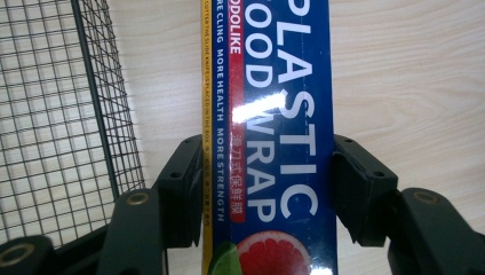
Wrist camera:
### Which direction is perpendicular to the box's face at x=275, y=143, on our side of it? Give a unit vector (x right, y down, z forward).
[0.20, -0.12, -0.97]

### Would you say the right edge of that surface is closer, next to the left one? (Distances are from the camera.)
No

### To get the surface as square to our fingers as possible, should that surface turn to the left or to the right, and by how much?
Turn it to the left by 13°

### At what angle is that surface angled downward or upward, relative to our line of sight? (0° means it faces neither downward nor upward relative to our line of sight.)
Upward by 6°

